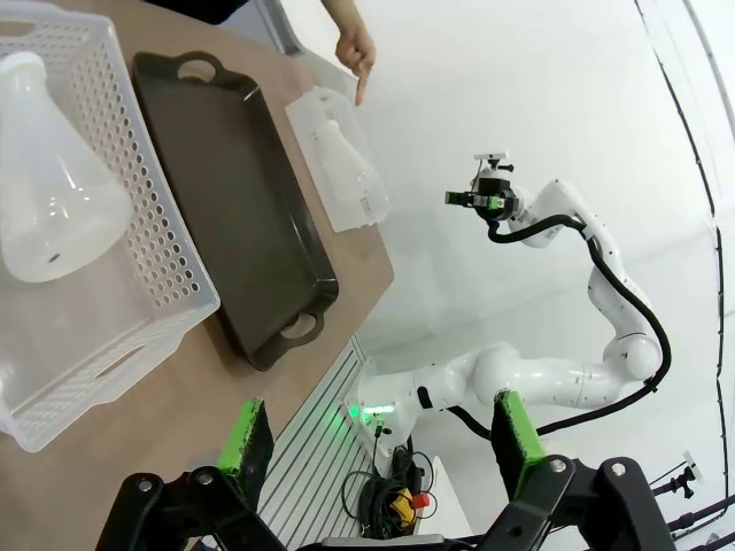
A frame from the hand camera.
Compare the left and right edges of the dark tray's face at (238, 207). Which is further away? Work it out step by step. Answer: Normal (right, down, forward): x=0.88, y=-0.30, z=-0.36
Result: right
